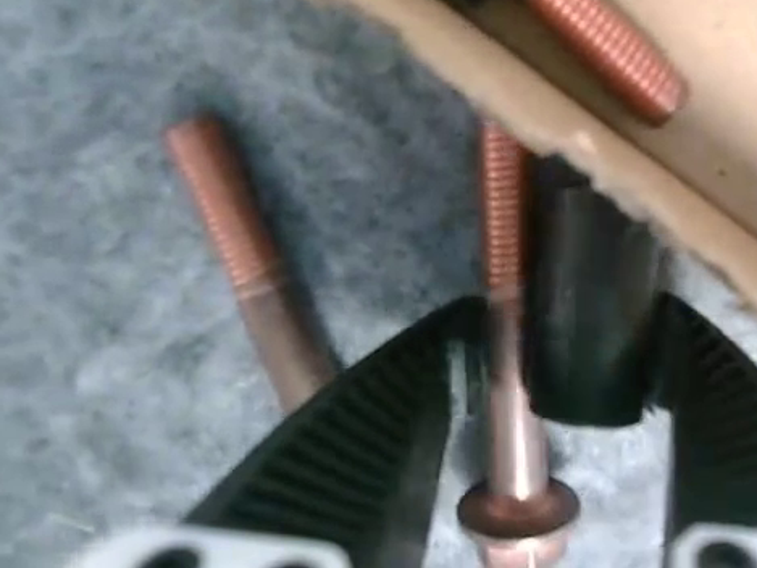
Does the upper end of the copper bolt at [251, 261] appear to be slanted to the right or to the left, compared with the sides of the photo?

left

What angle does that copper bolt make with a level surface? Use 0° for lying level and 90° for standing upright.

1 deg

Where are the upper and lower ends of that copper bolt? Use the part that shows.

[188, 119] and [312, 400]

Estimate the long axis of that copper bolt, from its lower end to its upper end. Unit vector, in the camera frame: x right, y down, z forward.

x=-0.38, y=-0.91, z=-0.20

